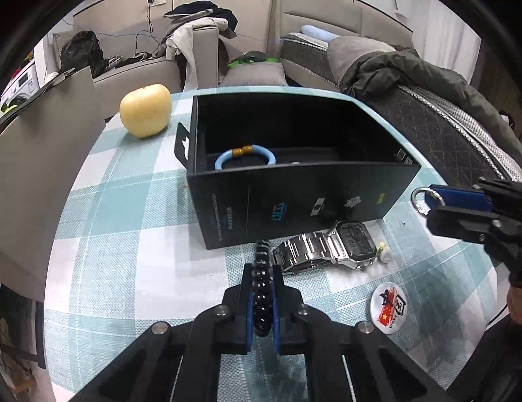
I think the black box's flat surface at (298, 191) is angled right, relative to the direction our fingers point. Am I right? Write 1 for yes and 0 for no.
1
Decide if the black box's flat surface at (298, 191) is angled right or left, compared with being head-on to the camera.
Right.
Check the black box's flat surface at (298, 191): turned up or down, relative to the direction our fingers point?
Down.
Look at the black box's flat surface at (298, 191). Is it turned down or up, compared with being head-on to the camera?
Down.
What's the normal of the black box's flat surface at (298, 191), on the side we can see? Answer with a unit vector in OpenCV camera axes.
(0.24, 0.74, -0.63)
